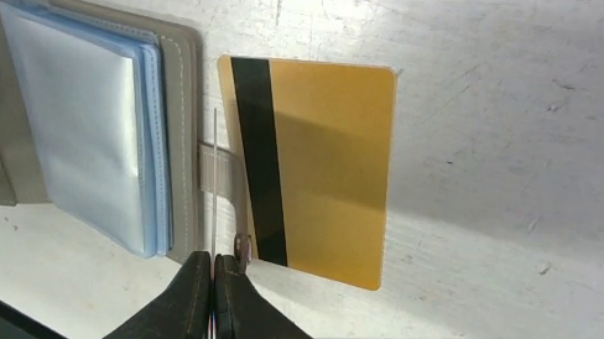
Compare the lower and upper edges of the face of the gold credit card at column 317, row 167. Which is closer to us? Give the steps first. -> Normal (right, down, forward): [-0.36, 0.54, -0.76]
Result: upper
